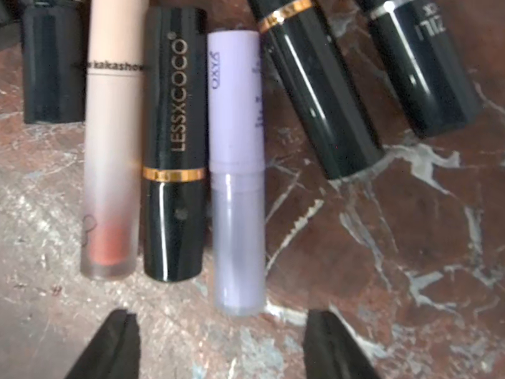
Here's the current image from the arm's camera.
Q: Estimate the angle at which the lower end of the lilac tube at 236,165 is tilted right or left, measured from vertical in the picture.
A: 3° right.
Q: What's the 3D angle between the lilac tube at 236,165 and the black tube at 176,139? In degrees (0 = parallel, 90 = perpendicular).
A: 5°.
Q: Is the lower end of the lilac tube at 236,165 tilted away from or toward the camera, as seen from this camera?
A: Away.
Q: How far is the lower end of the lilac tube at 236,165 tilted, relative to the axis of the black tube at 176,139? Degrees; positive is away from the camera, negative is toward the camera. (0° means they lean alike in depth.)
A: 3
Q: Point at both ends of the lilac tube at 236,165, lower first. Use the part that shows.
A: 244,315 and 228,30
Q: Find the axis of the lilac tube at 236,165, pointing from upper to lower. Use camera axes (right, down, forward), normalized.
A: (0.05, 0.97, 0.23)
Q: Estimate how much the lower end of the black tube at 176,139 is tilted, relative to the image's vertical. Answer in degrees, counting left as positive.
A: 1
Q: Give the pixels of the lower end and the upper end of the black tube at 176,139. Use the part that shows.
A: 175,283 and 177,6
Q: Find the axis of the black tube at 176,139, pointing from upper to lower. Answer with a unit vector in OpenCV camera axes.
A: (-0.01, 0.98, 0.19)
